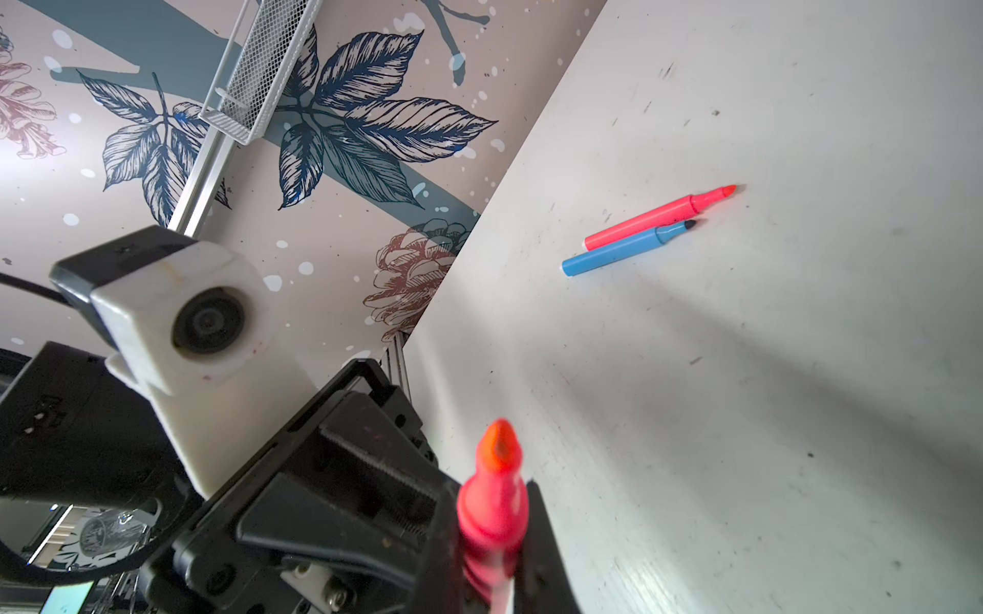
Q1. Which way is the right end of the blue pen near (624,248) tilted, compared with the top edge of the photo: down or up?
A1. up

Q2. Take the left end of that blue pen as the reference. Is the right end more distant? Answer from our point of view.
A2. no

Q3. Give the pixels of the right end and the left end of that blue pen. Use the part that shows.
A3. (695,222) and (563,271)

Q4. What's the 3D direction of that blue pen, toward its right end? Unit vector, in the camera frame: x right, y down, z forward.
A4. x=0.62, y=-0.20, z=-0.76

